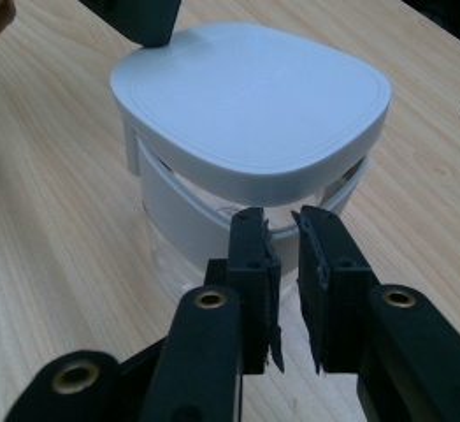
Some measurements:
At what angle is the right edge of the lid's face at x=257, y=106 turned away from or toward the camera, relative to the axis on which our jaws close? toward the camera by 2 degrees
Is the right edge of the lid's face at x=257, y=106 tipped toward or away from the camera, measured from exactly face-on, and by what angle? toward the camera by 1 degree
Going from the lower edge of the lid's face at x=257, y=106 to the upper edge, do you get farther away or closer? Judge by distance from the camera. farther away
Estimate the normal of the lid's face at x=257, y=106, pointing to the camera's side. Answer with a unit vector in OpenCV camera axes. x=-0.07, y=-0.64, z=-0.76
